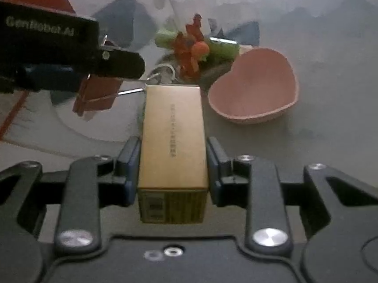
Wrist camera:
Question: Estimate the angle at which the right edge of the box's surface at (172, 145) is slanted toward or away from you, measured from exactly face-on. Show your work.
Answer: Normal (right, down, forward): (0.05, -0.66, -0.75)
Result: 1° away

